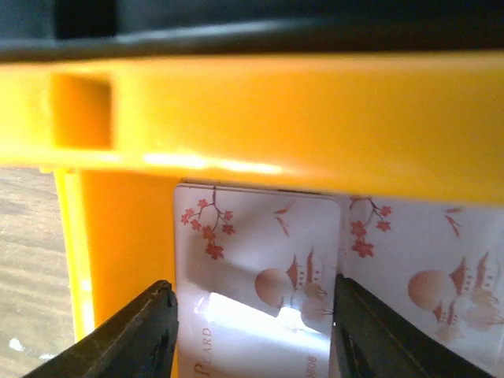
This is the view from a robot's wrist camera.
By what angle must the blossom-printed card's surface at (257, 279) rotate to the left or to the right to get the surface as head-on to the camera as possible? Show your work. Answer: Normal (right, down, forward): (-0.17, 0.10, -0.98)
Result: turn it 10° to the right
